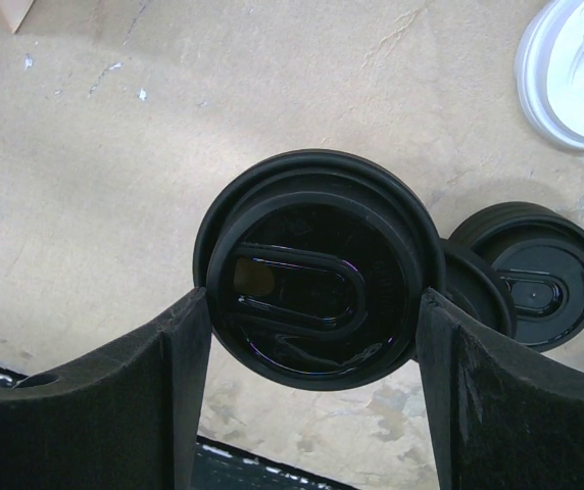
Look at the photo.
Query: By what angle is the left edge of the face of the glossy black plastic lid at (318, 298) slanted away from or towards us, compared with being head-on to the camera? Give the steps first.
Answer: Normal (right, down, forward): (-0.18, 0.26, -0.95)
Result: away by 8°
